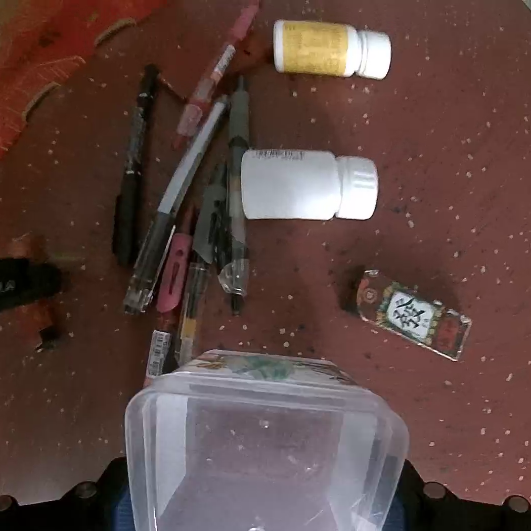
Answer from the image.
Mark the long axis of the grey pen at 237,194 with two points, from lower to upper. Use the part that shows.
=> 236,314 and 239,76
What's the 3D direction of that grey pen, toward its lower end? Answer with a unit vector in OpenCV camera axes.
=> (0.00, 0.99, -0.11)
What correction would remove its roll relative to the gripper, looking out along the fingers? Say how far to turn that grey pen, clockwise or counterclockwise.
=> 0 degrees
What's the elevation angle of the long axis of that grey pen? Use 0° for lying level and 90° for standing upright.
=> 1 degree
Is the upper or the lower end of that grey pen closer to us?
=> The lower end
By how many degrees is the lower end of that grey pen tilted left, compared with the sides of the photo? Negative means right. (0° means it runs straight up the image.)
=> 1
